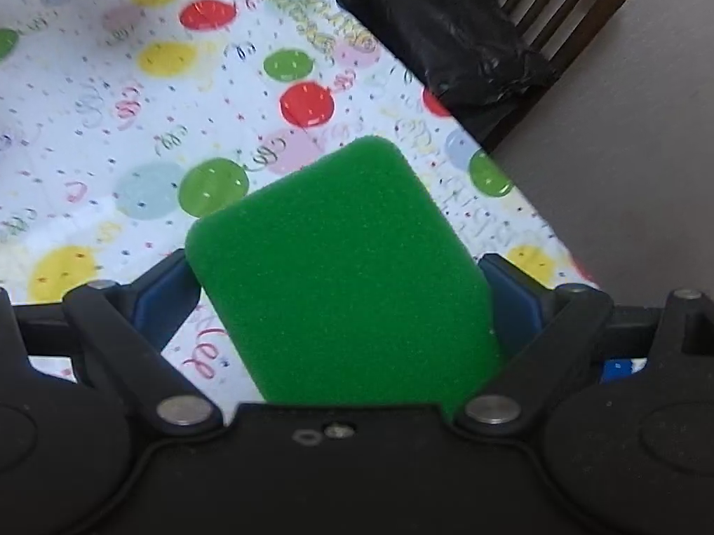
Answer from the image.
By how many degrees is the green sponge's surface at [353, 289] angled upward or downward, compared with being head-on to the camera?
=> 10° upward
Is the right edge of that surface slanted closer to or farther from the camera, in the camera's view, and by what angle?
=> 4° farther from the camera
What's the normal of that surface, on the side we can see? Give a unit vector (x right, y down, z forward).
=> x=0.07, y=-0.22, z=-0.97
